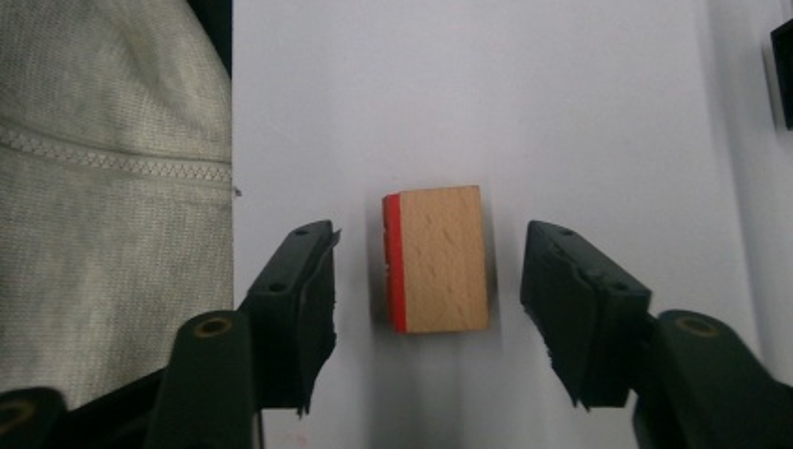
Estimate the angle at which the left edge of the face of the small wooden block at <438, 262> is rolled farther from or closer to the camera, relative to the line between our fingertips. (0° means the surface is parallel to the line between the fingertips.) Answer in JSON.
{"direction": "farther", "degrees": 7}
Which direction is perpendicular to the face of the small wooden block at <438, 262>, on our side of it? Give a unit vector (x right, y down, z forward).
x=-0.11, y=-0.10, z=-0.99
